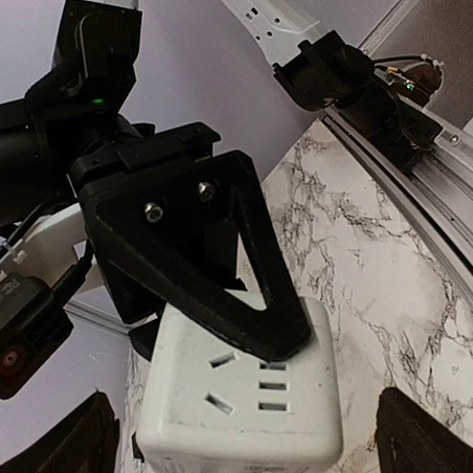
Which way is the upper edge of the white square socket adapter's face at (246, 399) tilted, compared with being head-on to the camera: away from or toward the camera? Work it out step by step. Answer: Normal (right, down, forward): (0.08, -0.76, -0.65)
Result: away from the camera
